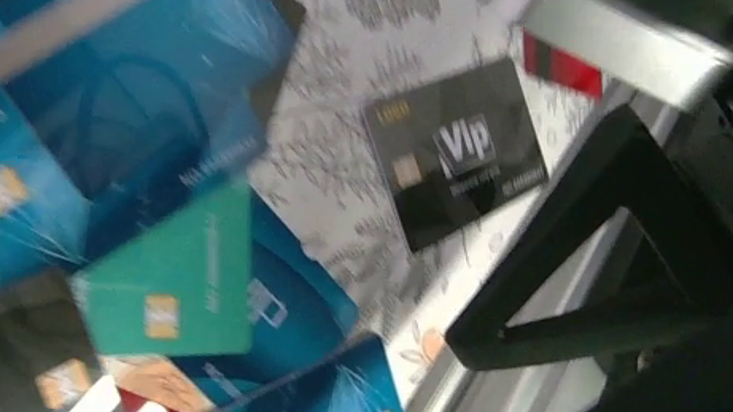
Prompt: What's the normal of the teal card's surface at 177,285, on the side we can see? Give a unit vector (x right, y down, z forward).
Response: x=0.67, y=-0.14, z=-0.73

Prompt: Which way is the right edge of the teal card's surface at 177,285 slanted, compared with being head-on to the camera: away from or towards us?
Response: away

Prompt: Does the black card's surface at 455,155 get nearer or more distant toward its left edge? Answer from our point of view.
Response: nearer

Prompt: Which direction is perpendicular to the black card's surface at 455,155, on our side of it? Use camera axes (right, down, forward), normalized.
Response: x=0.67, y=-0.13, z=-0.73

